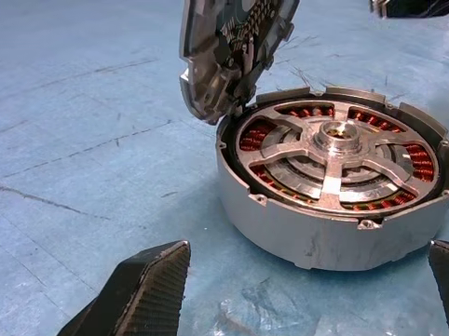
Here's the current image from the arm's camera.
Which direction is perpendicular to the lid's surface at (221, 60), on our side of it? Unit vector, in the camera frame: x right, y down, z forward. x=0.83, y=0.37, z=-0.42
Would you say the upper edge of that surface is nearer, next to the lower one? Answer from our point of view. yes
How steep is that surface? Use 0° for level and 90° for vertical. 85 degrees
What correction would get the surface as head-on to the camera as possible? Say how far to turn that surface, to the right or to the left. turn it 58 degrees left
